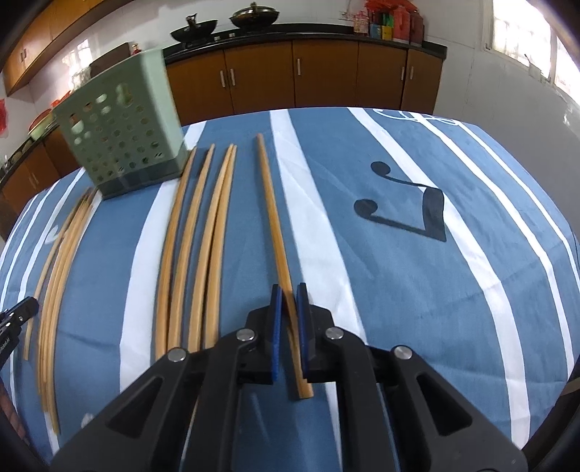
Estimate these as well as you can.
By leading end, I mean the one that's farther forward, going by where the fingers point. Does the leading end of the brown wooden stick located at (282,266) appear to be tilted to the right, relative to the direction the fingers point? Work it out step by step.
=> Ends: upper (260,133); lower (306,398)
Axis, lower to upper (right, down, forward): (-0.17, -0.77, 0.61)
Fingers: (-0.01, -0.25, 0.97)
Result: no
